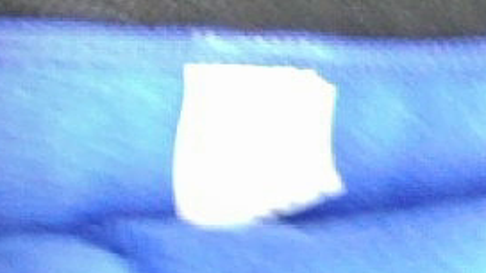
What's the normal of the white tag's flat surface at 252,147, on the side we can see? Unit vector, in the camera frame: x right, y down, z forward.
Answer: (0.54, -0.14, -0.83)
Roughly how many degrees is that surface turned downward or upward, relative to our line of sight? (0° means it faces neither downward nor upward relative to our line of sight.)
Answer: 9° up
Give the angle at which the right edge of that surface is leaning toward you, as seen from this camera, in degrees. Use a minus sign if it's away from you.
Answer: -34
